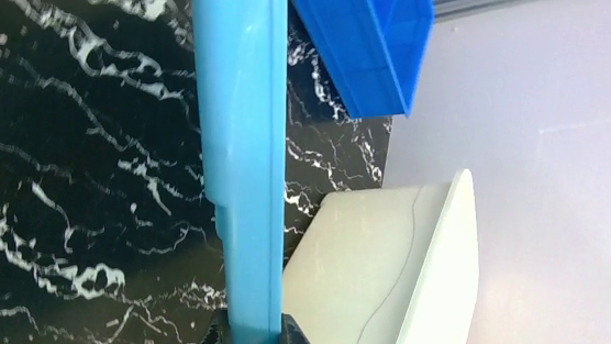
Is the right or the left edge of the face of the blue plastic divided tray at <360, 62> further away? the left edge
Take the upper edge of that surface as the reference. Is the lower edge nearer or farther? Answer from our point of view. farther
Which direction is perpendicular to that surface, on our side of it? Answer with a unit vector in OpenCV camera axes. [-0.31, 0.83, -0.47]
